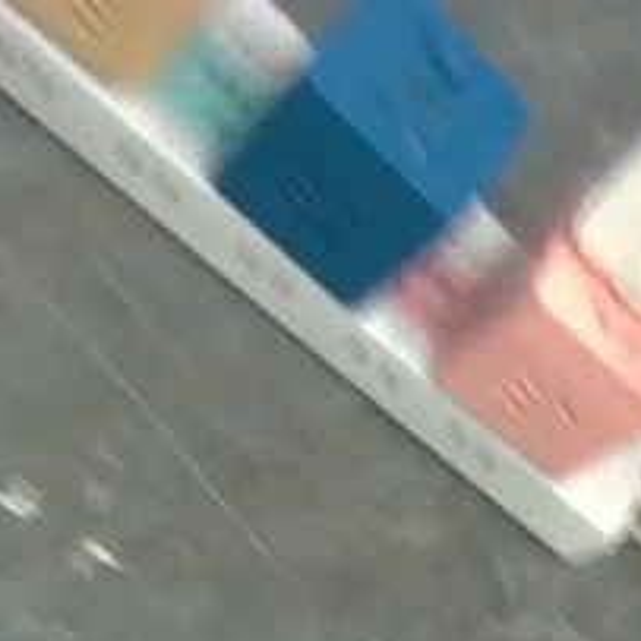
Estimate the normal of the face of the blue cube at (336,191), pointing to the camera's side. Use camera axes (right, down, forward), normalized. x=-0.47, y=0.58, z=-0.67
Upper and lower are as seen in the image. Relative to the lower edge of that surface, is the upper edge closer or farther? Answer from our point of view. closer
